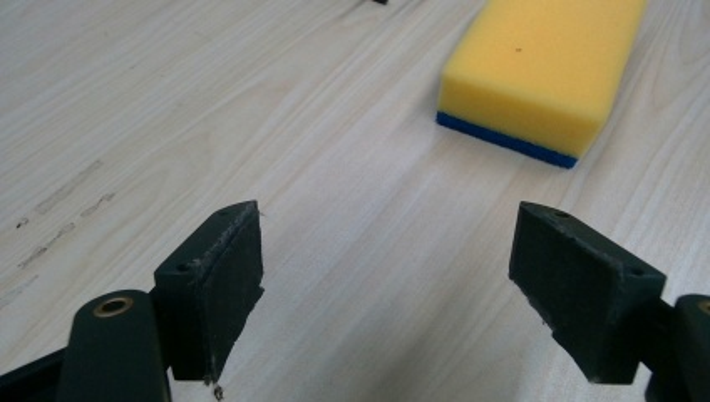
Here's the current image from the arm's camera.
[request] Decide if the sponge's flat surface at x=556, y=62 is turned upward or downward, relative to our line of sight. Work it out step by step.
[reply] Normal (right, down, forward): x=-0.10, y=-0.48, z=-0.87
Result: upward
